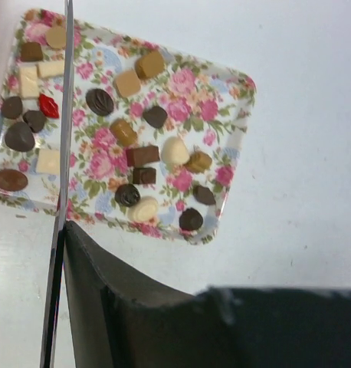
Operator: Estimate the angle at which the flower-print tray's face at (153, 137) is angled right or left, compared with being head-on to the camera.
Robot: 28° right
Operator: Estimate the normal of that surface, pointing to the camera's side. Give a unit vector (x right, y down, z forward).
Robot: [0.52, 0.11, -0.84]
